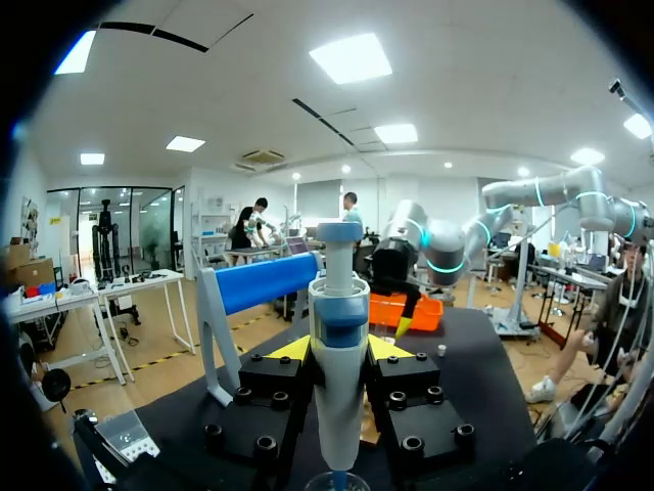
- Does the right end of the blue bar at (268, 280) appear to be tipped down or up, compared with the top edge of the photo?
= up
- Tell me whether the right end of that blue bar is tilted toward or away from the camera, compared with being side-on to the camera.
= away
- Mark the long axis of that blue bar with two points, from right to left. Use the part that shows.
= (317, 266) and (220, 294)
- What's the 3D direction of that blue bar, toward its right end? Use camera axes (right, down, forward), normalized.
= x=0.51, y=-0.07, z=0.86
